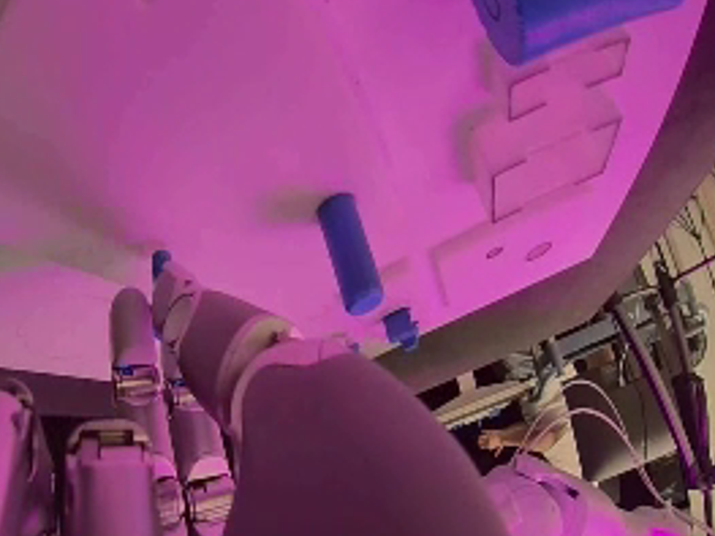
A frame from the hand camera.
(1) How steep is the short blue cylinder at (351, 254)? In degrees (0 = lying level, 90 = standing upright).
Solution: 83 deg.
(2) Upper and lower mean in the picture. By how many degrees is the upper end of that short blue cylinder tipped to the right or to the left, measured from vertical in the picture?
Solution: Left by 19 deg.
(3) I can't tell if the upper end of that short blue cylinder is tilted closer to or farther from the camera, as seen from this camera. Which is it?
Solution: Farther.
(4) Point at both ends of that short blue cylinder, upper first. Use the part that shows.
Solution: (331, 196) and (370, 311)
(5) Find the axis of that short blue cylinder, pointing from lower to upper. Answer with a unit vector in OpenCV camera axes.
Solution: x=-0.33, y=-0.80, z=0.50
